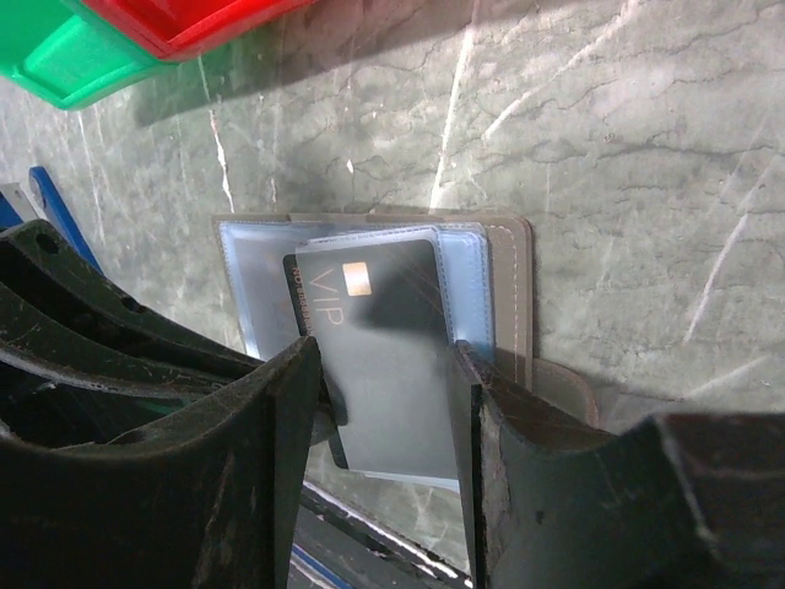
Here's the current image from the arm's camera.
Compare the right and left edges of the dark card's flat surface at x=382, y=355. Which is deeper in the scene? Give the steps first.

Normal (right, down, forward): (-0.44, 0.36, -0.82)
Result: The left edge

